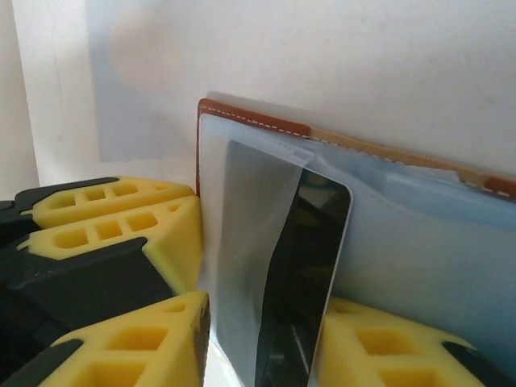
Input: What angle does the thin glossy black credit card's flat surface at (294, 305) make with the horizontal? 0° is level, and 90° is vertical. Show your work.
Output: Normal (right, down, forward): [-0.82, -0.01, -0.57]
Up: [-0.73, 0.14, -0.67]
Result: 11 degrees
